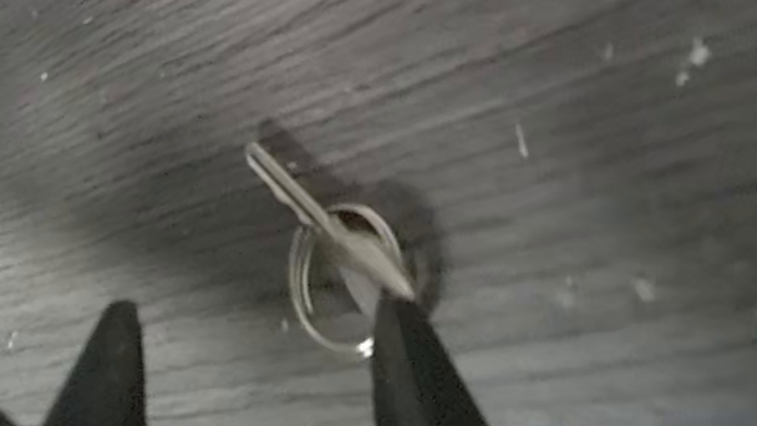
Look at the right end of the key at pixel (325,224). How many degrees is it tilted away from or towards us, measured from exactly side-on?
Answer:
27° towards us
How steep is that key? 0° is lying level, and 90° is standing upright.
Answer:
0°
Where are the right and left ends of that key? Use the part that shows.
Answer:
(413,301) and (243,152)
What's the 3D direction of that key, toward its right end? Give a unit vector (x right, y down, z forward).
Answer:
x=0.74, y=0.53, z=-0.41
